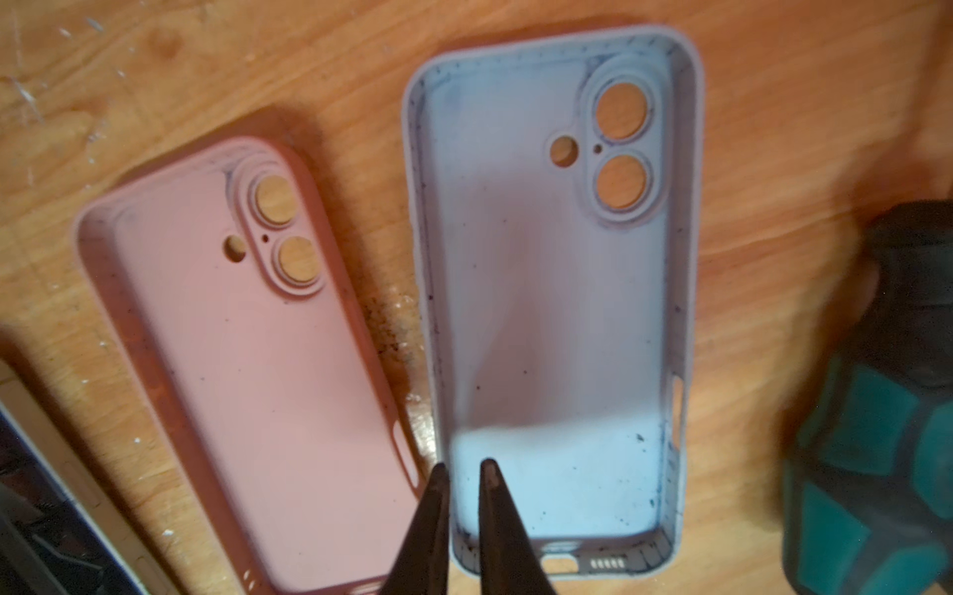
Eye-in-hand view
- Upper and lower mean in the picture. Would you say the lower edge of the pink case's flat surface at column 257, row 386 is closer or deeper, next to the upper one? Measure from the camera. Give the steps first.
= Normal (right, down, forward): (-0.02, 0.23, -0.97)
Result: deeper
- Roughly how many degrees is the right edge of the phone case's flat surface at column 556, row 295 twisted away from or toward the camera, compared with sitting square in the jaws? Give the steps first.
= Normal (right, down, forward): (-0.01, 0.22, -0.97)
Line between the fingertips: (1.00, 0.00, 0.04)
Result: 3 deg toward the camera
